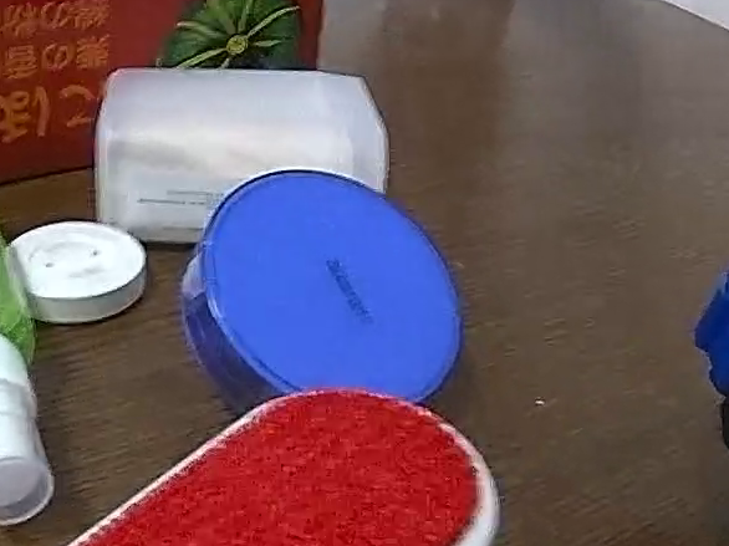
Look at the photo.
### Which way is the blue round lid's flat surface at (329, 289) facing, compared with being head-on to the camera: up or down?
Up

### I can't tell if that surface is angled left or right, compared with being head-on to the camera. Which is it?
Right

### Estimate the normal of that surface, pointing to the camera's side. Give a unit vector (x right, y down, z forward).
(0.42, -0.53, -0.74)

